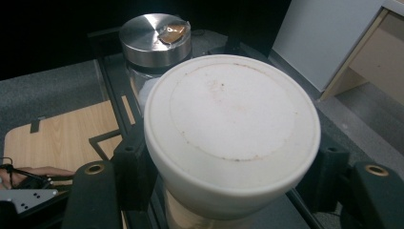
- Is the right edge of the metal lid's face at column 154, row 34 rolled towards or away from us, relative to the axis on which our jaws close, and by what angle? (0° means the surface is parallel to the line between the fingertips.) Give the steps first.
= Normal (right, down, forward): (0.00, -0.57, -0.82)
Line between the fingertips: (1.00, 0.01, 0.01)
Result: 0 degrees
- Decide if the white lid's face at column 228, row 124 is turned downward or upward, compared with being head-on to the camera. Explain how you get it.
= Normal (right, down, forward): (0.05, -0.61, -0.79)
Result: up
